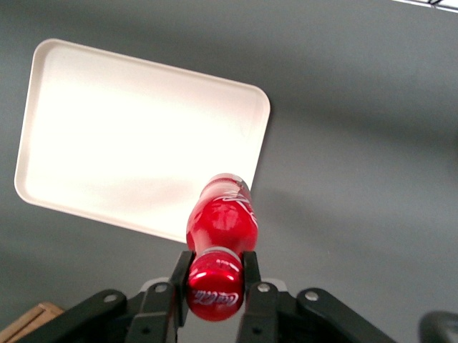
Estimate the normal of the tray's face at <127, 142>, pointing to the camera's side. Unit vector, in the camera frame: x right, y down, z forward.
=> [-0.04, 0.11, -0.99]
